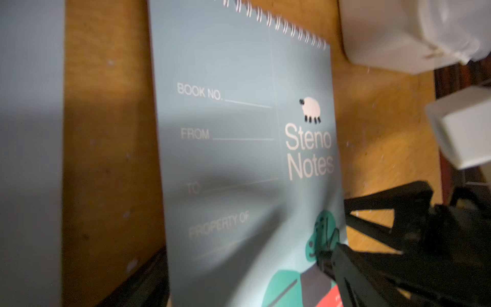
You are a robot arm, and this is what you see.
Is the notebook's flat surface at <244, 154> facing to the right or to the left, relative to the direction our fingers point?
to the right
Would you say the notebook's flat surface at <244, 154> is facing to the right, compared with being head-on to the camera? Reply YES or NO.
YES
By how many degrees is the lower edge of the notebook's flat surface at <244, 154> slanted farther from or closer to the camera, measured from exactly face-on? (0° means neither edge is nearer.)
5° closer to the camera
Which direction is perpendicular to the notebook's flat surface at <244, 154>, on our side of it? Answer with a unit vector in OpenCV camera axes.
(0.54, -0.07, -0.84)
